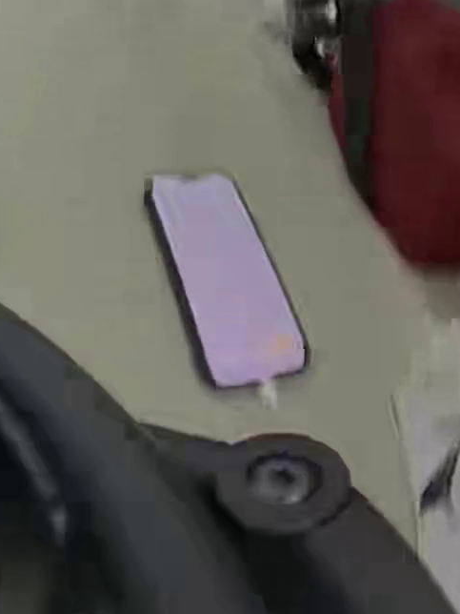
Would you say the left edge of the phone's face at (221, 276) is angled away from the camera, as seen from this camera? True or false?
false
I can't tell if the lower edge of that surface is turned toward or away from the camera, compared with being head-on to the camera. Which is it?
toward
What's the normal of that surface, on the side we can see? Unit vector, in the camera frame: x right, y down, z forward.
[0.44, -0.50, -0.75]
